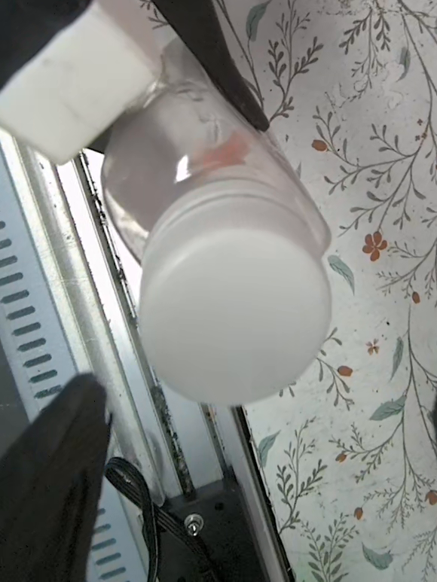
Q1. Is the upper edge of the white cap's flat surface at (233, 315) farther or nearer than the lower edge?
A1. Nearer.

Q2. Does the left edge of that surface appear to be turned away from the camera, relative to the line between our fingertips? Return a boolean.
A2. False

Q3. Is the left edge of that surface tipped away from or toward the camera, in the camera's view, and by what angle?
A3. 7 degrees toward.

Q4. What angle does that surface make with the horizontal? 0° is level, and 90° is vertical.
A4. 9 degrees.

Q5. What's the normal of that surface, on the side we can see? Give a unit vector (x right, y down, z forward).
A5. x=0.07, y=0.51, z=-0.85

